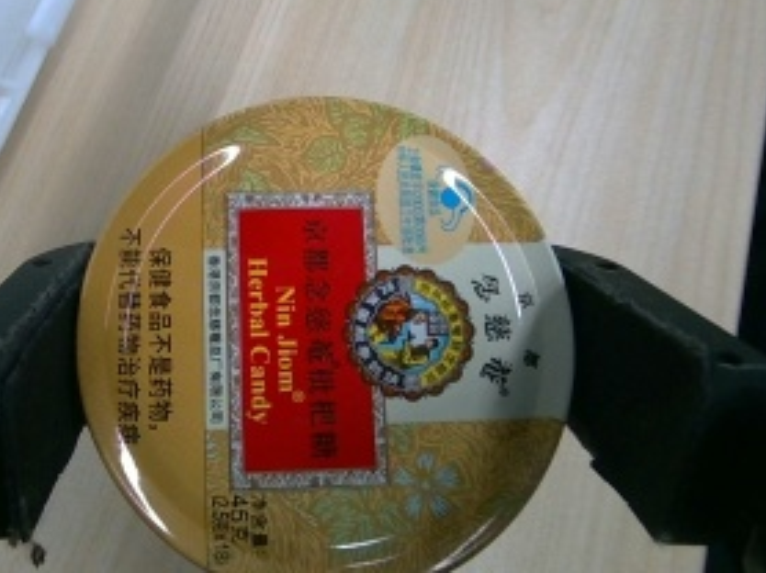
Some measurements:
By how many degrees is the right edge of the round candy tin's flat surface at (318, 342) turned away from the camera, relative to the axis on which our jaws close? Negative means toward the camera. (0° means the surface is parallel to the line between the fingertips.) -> 1
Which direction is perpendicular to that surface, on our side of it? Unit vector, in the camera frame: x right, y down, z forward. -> x=0.21, y=-0.08, z=-0.98
